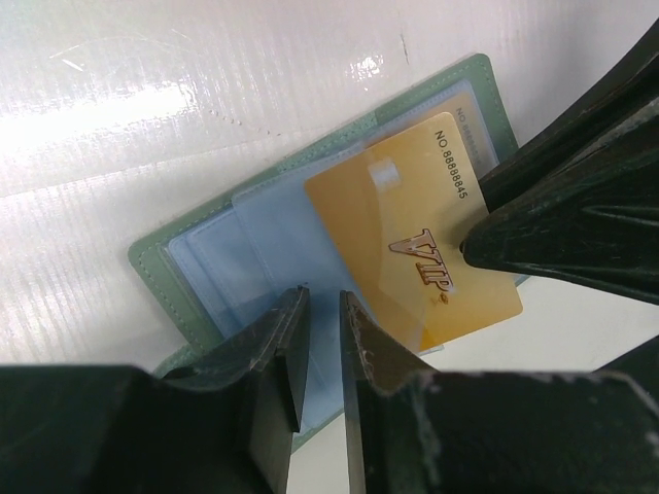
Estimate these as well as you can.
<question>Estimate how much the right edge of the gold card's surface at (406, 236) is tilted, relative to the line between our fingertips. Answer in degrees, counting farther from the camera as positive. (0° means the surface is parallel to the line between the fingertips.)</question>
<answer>-2</answer>
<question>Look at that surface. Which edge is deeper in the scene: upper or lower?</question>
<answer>lower</answer>
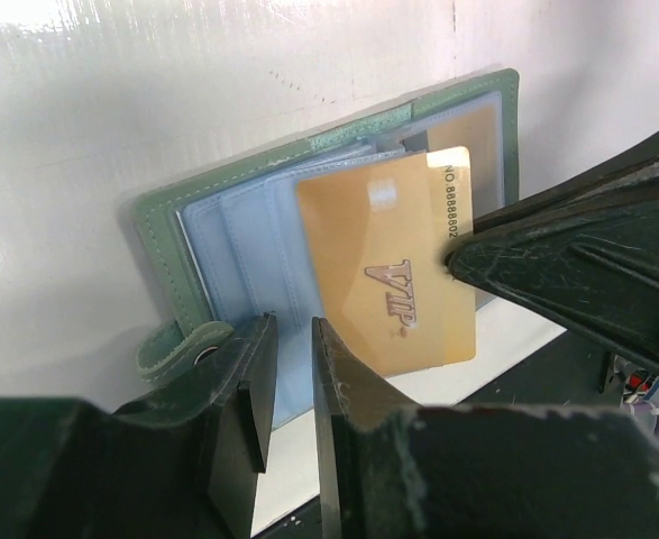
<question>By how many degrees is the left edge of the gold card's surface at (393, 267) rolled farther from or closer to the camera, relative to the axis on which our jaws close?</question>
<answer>3 degrees closer</answer>
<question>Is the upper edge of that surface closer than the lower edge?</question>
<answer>yep</answer>
